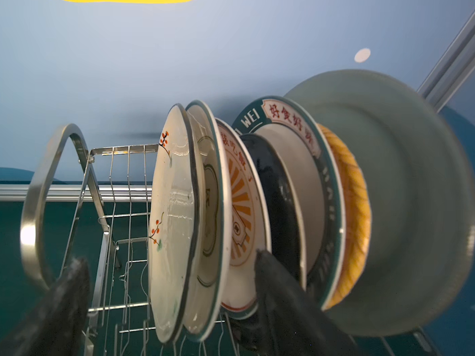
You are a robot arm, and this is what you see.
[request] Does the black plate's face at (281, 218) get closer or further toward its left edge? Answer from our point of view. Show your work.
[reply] Normal (right, down, forward): x=-0.74, y=-0.11, z=-0.67
Result: further
